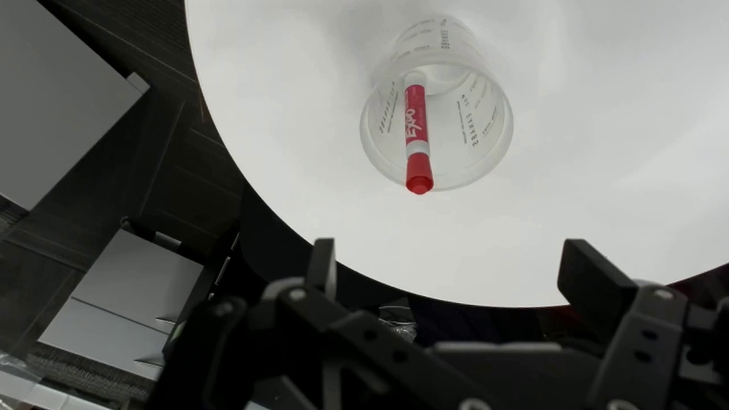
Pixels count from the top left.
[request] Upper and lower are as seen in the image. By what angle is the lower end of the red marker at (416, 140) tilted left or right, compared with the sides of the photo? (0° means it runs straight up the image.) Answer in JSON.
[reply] {"direction": "right", "degrees": 4}
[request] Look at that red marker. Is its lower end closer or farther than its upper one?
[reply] closer
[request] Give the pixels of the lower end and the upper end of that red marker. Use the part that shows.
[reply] (420, 194) and (413, 84)
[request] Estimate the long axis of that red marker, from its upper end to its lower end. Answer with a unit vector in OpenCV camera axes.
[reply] (-0.03, 0.77, -0.63)
